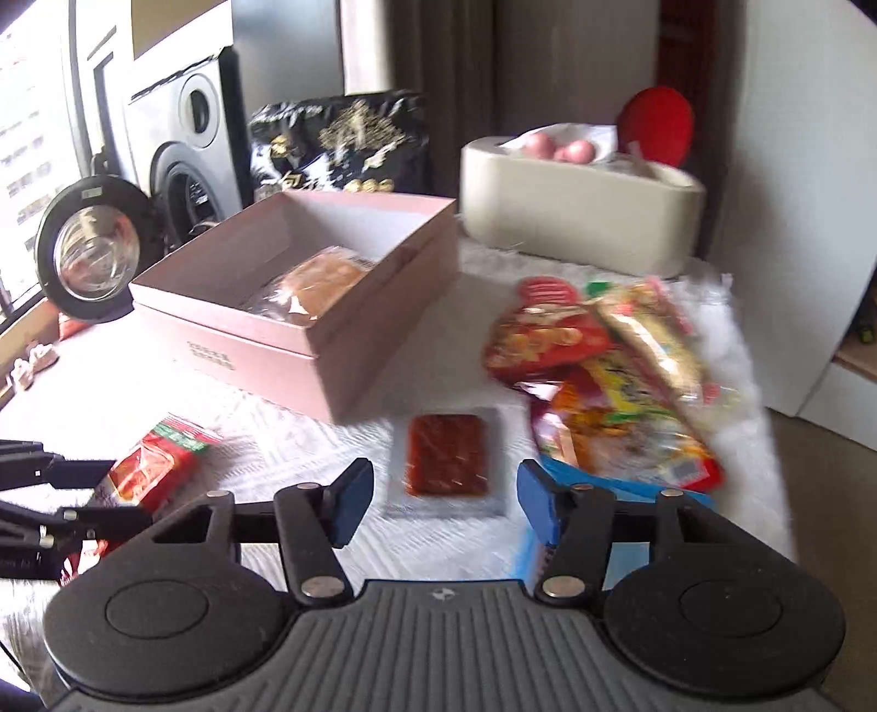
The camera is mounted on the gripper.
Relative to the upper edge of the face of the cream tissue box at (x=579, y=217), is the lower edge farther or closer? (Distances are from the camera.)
Farther.

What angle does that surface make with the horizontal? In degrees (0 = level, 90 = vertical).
90°.

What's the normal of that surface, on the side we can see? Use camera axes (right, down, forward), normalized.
[-0.35, 0.62, -0.71]

